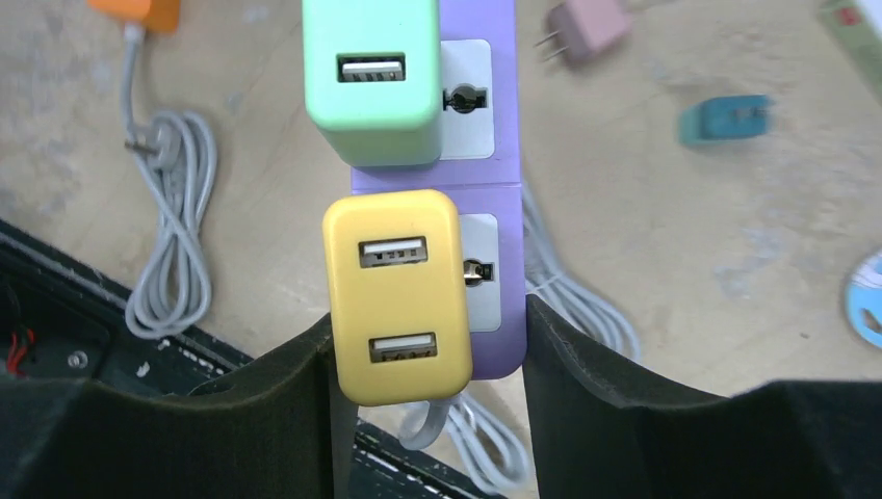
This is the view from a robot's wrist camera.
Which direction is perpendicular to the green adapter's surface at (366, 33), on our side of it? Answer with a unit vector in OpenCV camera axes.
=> [0.08, 0.02, -1.00]
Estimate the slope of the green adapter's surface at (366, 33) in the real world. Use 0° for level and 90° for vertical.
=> 10 degrees.
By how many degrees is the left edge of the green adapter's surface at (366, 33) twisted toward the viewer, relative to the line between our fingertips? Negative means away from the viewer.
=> 6
